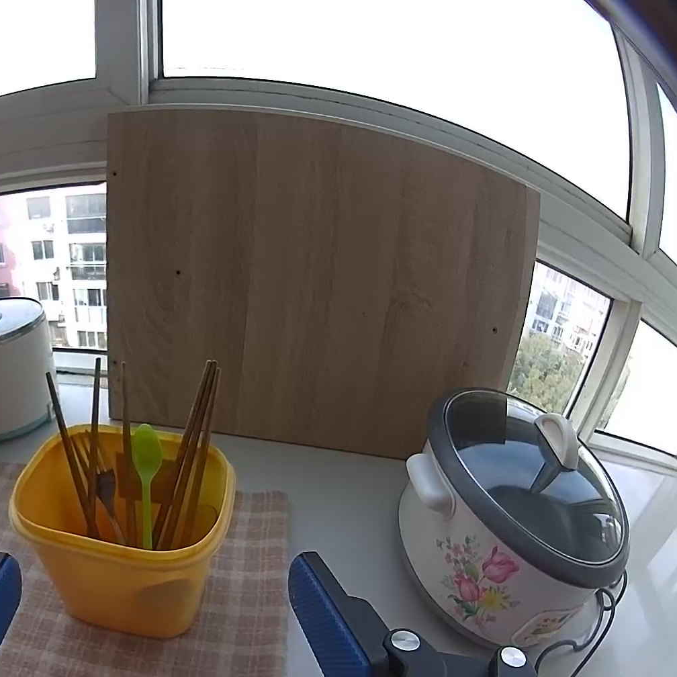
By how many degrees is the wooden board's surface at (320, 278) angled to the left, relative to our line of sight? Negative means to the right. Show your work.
Normal (right, down, forward): [0.17, 0.25, -0.95]
Result: -8
